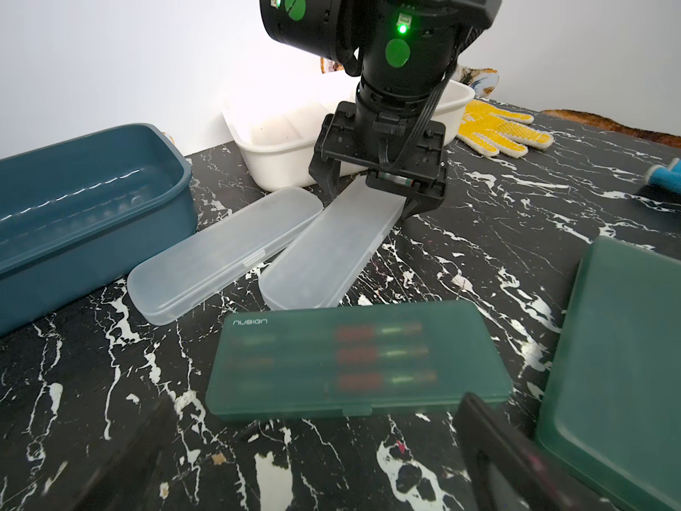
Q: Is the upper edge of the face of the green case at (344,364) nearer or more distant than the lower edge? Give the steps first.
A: Normal (right, down, forward): x=-0.03, y=-0.69, z=-0.72
Result: more distant
